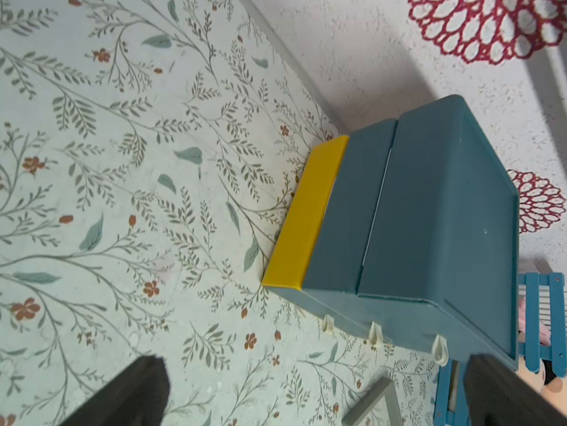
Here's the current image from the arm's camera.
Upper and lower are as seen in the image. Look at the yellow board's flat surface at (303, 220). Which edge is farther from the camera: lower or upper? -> upper
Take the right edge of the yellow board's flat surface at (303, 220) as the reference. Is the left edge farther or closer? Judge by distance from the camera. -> farther
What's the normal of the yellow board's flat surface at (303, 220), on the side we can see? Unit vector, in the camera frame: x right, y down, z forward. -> [-0.70, -0.49, -0.52]
